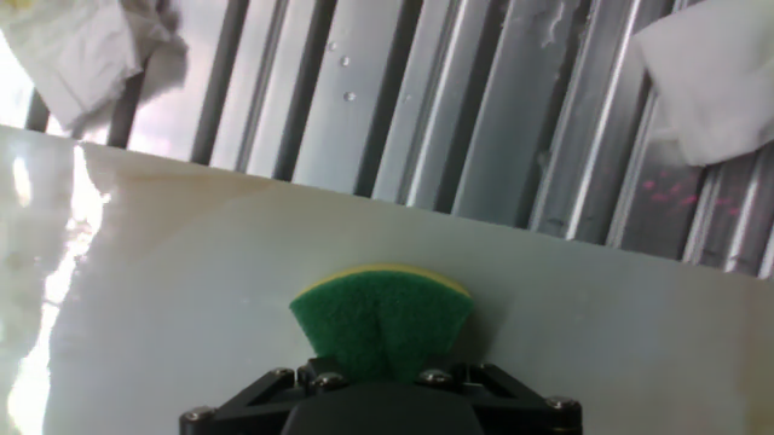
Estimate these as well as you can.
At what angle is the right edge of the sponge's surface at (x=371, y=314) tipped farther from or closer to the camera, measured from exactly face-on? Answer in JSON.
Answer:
{"direction": "closer", "degrees": 1}
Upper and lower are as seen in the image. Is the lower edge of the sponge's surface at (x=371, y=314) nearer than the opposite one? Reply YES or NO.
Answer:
YES
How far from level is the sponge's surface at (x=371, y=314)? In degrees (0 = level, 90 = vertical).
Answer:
37 degrees
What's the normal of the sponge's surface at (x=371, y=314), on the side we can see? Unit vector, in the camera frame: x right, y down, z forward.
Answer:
(0.01, -0.57, -0.82)
